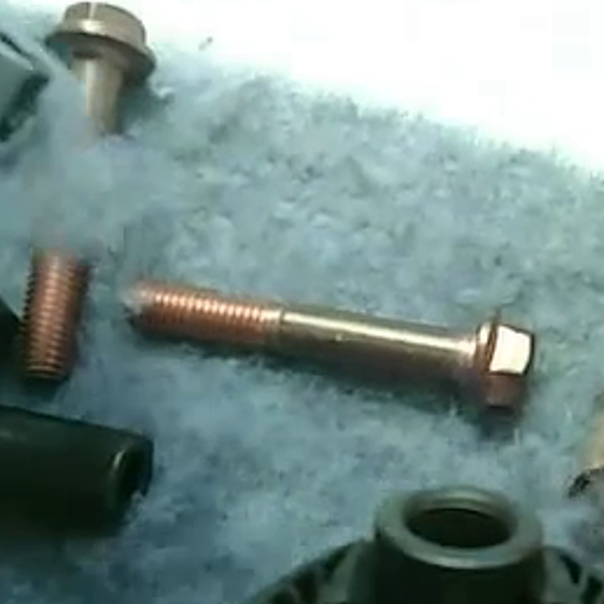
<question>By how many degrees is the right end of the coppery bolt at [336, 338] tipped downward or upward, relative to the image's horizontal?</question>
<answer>10 degrees downward</answer>
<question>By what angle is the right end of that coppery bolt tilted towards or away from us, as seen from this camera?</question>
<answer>14 degrees towards us</answer>
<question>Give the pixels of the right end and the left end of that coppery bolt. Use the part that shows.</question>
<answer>[531, 373] and [126, 300]</answer>
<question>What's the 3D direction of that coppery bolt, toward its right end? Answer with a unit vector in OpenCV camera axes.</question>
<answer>x=0.95, y=0.16, z=-0.27</answer>
